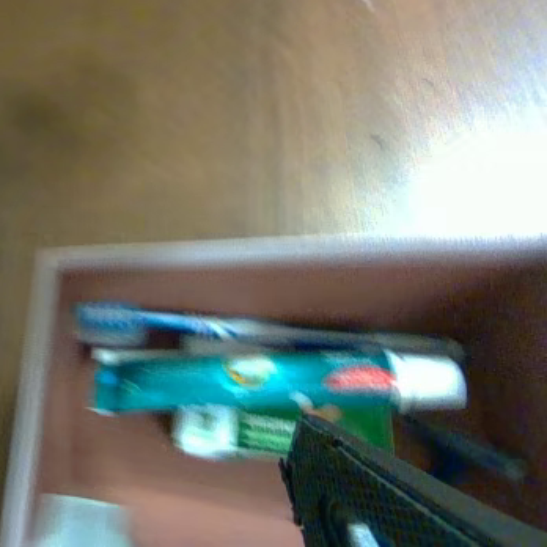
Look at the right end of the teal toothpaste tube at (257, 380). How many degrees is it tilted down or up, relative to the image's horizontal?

Up by 1°

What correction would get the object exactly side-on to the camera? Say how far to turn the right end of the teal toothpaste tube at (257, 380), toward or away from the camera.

0°

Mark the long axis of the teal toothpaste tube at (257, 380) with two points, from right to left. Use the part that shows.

(464, 378) and (93, 382)

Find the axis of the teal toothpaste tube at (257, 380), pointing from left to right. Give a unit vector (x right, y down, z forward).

[1.00, -0.09, 0.04]

